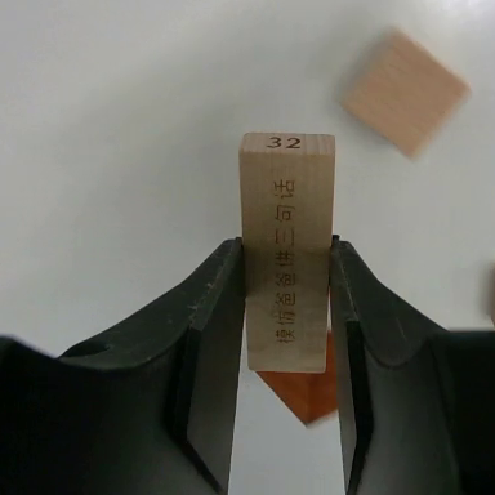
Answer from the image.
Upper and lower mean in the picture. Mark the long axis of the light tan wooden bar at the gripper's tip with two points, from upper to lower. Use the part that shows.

(288, 132) and (289, 375)

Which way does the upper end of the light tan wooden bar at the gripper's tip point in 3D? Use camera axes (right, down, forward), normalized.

x=-0.04, y=-0.86, z=-0.51

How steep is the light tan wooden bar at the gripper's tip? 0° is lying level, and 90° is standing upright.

5°

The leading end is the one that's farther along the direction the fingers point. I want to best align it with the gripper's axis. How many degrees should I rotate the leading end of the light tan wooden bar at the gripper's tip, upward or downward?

turn it down by 64°

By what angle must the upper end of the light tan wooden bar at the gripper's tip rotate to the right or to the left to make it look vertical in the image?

0°

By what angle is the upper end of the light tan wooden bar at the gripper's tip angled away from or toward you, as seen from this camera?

toward by 33°

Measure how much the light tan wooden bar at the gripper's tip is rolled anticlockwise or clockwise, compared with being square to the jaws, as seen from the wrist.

clockwise by 1°

